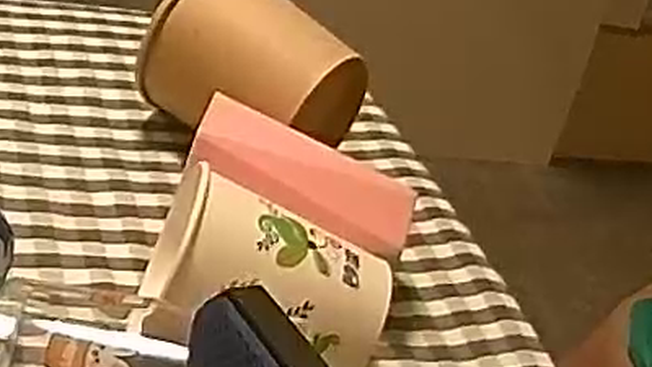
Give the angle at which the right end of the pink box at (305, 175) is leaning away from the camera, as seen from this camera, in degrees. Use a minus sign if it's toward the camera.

4

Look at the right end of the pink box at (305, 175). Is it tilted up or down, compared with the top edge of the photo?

Down.

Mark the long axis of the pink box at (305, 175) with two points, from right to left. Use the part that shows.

(410, 231) and (200, 120)

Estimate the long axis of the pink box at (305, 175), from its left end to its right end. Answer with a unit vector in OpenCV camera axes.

(0.89, 0.46, 0.08)

